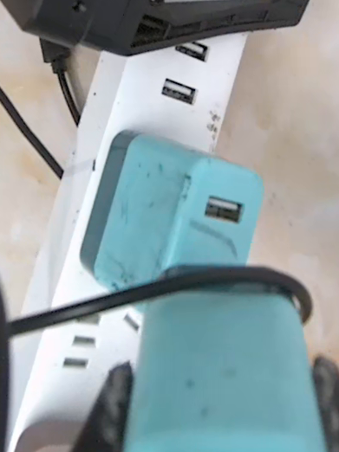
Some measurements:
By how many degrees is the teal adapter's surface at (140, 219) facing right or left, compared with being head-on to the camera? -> Left by 38°.
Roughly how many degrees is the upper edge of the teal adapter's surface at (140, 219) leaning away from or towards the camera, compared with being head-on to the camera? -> Away from the camera by 3°.
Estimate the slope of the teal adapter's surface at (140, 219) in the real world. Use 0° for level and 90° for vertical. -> 41°.
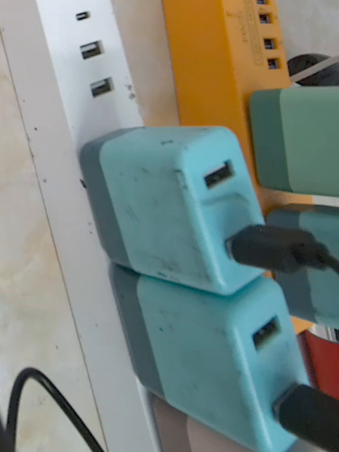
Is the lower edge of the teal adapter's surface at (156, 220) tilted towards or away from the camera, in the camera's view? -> Away from the camera.
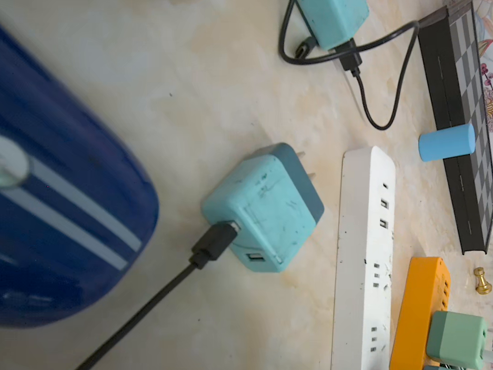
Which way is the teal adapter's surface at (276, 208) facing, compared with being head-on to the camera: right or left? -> Right.
